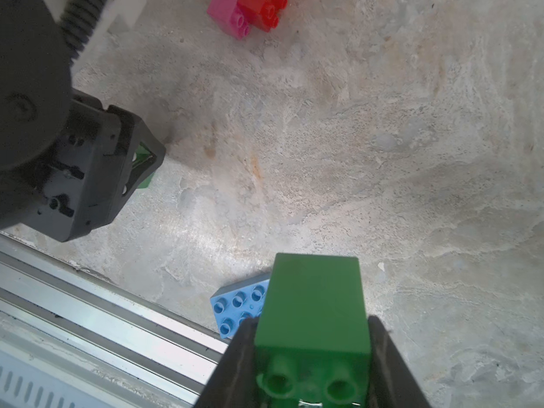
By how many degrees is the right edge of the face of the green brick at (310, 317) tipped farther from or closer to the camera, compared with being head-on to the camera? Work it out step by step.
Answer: Normal (right, down, forward): (-0.05, -0.89, -0.45)
Result: 0 degrees
